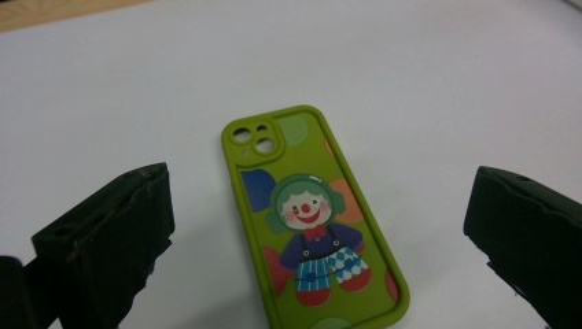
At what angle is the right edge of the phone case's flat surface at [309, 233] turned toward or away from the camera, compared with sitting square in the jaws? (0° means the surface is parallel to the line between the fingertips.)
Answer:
away by 1 degree
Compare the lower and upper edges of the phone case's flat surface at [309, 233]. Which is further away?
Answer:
upper
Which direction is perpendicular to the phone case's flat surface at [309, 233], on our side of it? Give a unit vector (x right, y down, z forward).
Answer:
[0.02, -0.51, -0.86]
